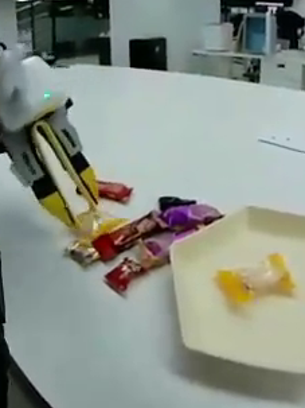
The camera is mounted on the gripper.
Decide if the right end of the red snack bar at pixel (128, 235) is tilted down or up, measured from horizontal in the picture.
Up
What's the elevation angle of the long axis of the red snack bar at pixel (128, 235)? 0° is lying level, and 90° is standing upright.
2°
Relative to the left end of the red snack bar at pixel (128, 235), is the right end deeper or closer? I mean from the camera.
Deeper
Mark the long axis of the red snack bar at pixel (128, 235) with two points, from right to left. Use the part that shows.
(160, 217) and (96, 252)
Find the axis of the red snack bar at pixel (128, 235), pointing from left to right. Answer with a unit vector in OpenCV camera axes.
(0.77, -0.42, 0.48)
